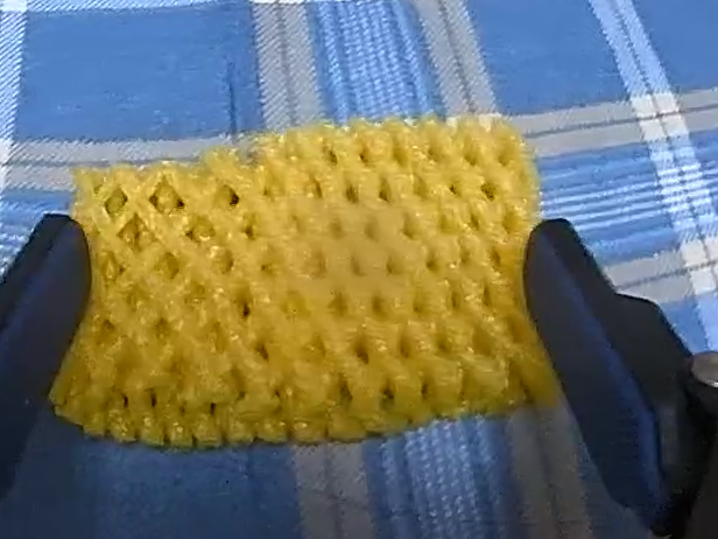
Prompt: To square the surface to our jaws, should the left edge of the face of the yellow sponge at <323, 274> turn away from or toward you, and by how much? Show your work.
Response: Normal (right, down, forward): (0.12, -0.34, -0.93)
Line between the fingertips: (1.00, -0.01, 0.07)
Result: turn it 3 deg away from me

